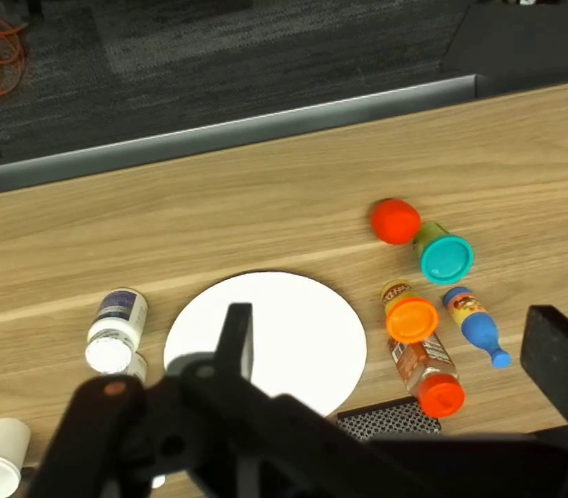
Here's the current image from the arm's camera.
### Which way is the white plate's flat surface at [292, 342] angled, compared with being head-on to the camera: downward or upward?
Downward

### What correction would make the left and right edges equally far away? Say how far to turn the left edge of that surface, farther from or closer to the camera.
Turn it 7 deg farther from the camera

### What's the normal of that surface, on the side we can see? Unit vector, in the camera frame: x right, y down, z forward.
(0.08, 0.45, -0.89)

